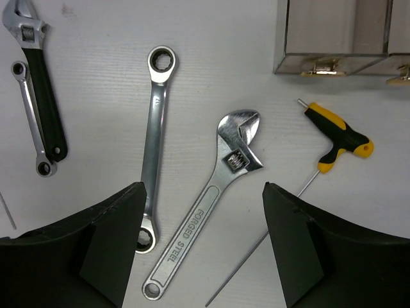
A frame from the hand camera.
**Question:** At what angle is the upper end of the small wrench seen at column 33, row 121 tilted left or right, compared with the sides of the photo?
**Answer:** 14 deg left

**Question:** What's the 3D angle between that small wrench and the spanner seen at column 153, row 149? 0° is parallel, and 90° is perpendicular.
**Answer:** 19 deg

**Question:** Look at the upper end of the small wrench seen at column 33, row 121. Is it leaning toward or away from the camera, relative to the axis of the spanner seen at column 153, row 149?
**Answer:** away

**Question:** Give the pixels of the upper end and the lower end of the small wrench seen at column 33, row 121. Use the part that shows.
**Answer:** column 18, row 61 and column 46, row 176

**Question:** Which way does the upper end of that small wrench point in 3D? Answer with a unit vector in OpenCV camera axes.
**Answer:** [-0.23, -0.97, -0.04]

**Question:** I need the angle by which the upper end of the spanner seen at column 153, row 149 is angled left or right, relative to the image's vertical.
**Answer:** 4 deg right

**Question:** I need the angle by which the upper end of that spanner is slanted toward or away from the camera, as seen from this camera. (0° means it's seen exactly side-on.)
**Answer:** 6 deg toward

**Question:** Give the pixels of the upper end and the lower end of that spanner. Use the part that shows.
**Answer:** column 161, row 45 and column 145, row 253

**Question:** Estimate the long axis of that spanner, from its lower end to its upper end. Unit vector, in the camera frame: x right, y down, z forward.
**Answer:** [0.09, -0.99, -0.08]

